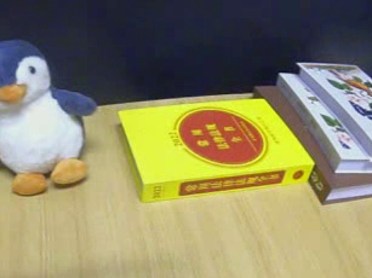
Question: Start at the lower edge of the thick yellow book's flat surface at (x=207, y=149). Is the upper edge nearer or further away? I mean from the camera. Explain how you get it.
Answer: Normal (right, down, forward): (0.10, -0.76, -0.64)
Result: Further away

